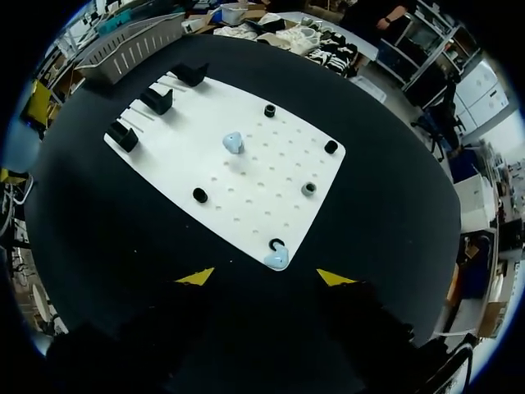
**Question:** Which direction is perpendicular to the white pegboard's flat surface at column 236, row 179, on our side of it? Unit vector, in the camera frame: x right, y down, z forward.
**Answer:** x=0.09, y=-0.25, z=-0.96

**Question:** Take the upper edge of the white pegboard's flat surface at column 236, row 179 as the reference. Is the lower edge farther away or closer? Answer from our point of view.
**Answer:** Closer

